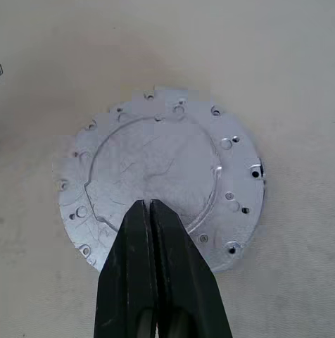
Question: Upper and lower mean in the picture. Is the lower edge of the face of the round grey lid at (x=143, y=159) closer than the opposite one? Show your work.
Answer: Normal (right, down, forward): x=-0.12, y=-0.40, z=-0.91
Result: yes

